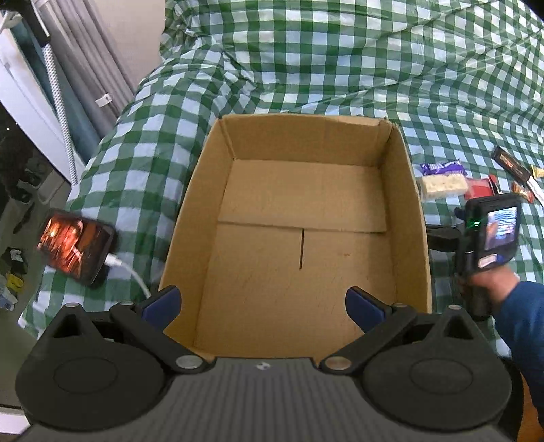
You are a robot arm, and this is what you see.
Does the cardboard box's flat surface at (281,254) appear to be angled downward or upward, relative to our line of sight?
up
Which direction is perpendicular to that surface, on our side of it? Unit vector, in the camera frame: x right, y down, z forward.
(-0.10, -0.48, -0.87)
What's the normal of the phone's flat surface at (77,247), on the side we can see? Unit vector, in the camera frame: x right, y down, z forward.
(-0.01, -0.49, -0.87)
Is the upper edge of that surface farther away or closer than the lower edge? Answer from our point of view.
farther away
